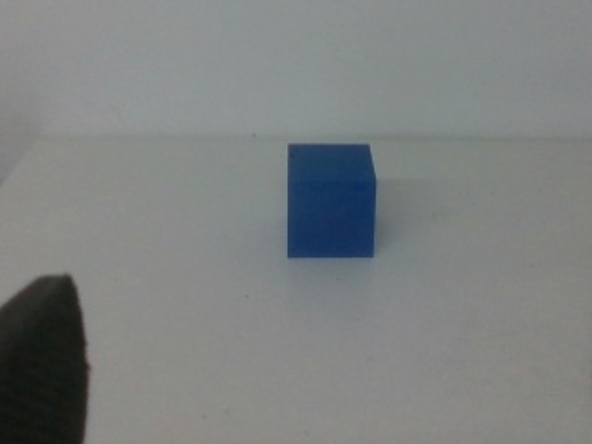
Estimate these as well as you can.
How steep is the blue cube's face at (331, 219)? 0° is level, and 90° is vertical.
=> 84°.
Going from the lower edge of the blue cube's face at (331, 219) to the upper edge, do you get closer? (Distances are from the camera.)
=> Yes.
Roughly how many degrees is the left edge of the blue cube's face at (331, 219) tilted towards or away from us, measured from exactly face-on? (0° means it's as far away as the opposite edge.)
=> 1° away.
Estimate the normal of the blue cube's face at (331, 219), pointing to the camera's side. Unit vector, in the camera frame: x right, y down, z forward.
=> x=-0.04, y=0.59, z=-0.80
